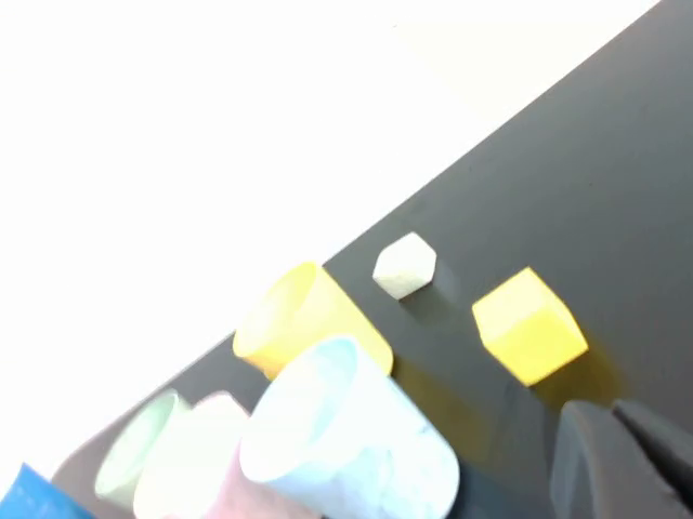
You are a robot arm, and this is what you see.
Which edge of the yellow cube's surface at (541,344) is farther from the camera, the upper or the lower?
Lower
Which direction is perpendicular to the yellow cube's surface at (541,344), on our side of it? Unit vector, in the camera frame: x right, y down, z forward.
x=0.02, y=0.46, z=-0.89
